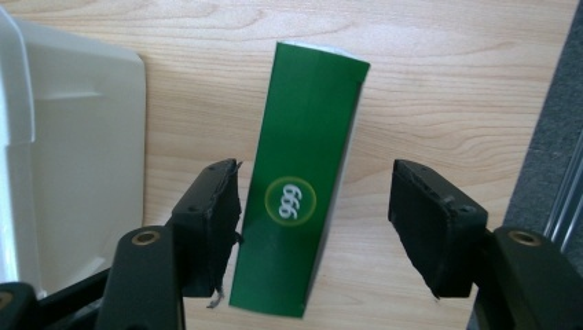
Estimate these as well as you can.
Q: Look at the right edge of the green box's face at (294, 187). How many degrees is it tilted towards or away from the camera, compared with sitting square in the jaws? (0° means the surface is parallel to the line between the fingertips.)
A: Towards the camera by 3 degrees.
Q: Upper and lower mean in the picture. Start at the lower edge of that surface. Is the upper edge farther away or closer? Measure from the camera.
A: Closer.
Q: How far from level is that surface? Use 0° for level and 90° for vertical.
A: 2 degrees.
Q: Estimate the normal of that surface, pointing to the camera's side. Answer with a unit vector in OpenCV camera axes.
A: [-0.05, 0.24, -0.97]
